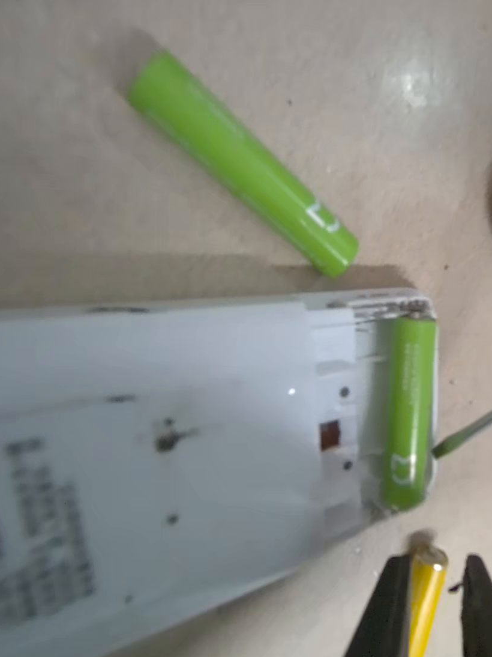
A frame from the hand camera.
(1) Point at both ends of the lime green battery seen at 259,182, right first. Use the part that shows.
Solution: 349,265 and 140,71
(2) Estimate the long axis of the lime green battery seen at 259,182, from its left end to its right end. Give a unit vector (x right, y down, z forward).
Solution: x=0.80, y=0.57, z=0.20
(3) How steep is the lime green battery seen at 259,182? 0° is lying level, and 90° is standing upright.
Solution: 2°
